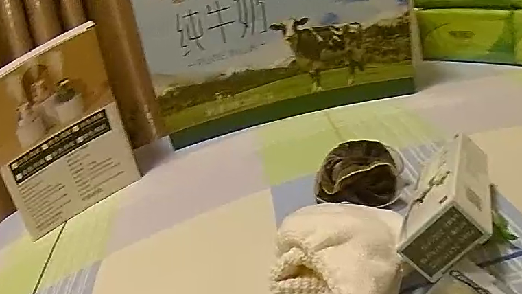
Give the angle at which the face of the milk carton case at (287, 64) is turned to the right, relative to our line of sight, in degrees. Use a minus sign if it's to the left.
-2
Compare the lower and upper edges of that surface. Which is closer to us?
upper
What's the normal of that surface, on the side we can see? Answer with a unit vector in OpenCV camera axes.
(-0.06, 0.33, -0.94)
